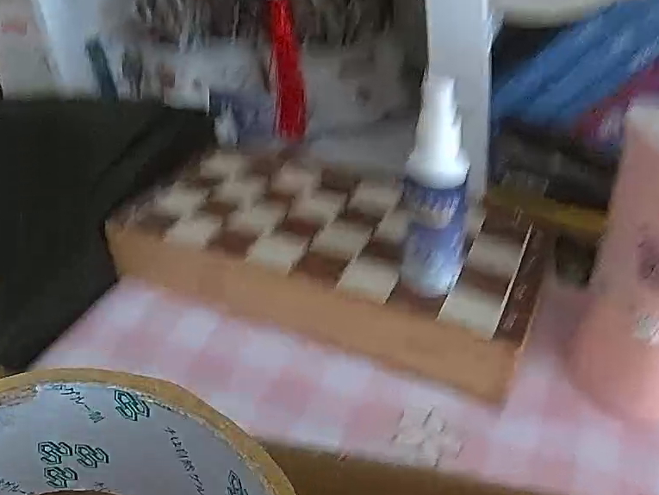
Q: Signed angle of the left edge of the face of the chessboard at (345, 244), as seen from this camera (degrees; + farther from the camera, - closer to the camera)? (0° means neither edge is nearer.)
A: -1
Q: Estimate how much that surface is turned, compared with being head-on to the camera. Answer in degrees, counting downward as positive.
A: -56
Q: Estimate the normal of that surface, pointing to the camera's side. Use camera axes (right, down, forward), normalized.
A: x=-0.01, y=-0.83, z=-0.56
